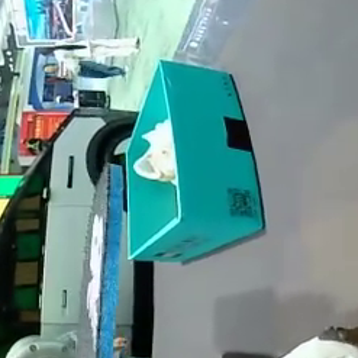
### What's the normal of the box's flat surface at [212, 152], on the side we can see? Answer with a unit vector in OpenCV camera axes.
(0.34, -0.40, -0.85)

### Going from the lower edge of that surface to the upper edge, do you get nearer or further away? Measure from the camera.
Further away.

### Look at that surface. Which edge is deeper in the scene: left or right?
The right edge.

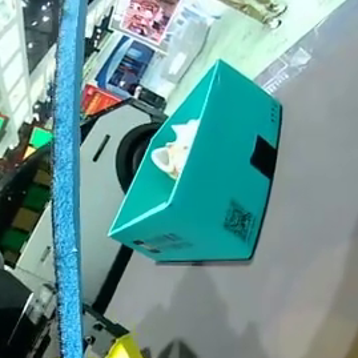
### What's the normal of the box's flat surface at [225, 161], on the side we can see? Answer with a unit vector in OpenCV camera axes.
(0.44, -0.29, -0.85)

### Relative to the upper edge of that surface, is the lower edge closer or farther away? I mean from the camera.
Closer.

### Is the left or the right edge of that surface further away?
The right edge.

